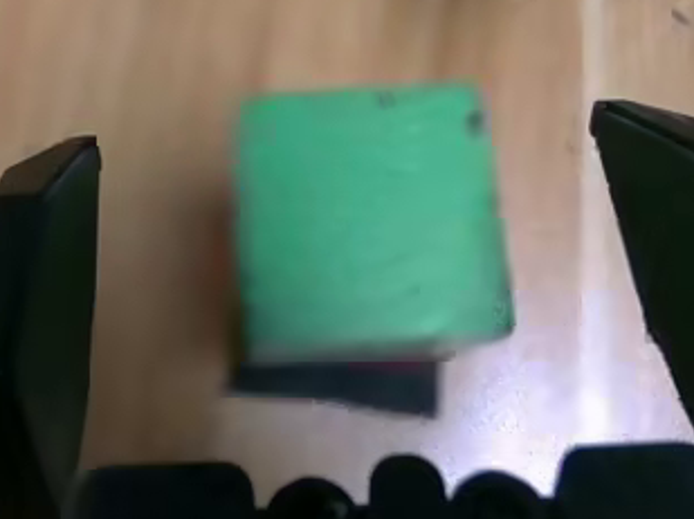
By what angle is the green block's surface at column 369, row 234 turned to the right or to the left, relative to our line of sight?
To the right by 6°
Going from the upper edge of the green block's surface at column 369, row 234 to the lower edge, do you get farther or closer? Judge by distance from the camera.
Closer
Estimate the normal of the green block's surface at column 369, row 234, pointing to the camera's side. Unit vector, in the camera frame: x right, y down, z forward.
[0.07, -0.16, -0.98]
